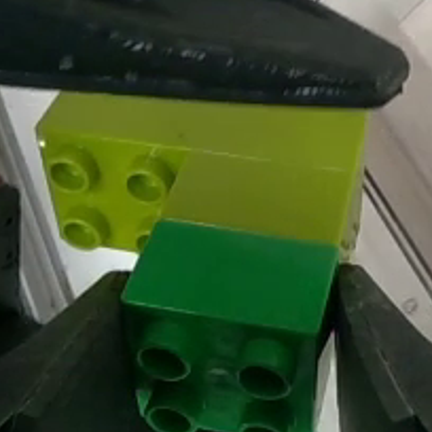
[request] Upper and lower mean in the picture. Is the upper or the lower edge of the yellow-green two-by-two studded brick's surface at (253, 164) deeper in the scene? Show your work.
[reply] Normal (right, down, forward): (-0.04, -0.71, -0.70)
Result: Upper.
